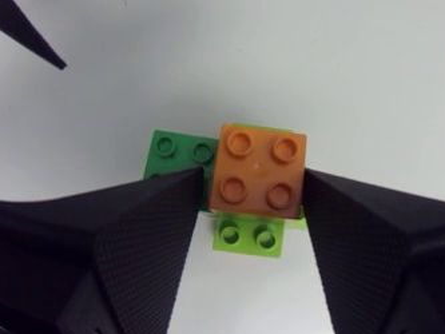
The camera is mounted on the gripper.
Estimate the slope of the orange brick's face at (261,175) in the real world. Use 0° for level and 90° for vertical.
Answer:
3 deg
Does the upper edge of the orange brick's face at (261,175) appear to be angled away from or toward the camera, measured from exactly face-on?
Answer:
Away
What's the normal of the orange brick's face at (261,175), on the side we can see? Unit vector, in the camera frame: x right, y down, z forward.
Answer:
x=-0.09, y=-0.23, z=-0.97
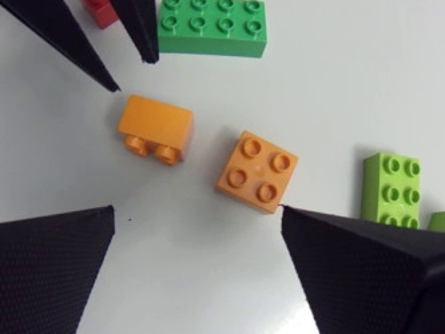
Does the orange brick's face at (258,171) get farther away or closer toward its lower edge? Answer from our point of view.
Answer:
Closer
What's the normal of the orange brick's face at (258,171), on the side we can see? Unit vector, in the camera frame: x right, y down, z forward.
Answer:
x=0.09, y=-0.20, z=-0.98
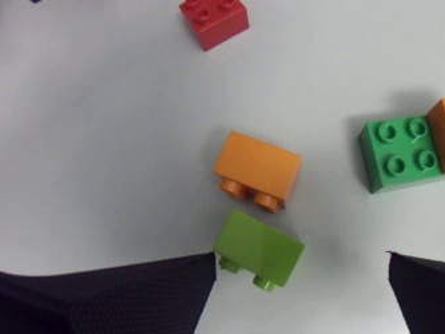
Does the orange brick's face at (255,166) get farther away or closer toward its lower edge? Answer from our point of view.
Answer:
Closer
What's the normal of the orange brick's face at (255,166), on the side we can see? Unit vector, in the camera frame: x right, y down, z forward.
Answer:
x=-0.22, y=-0.24, z=-0.95
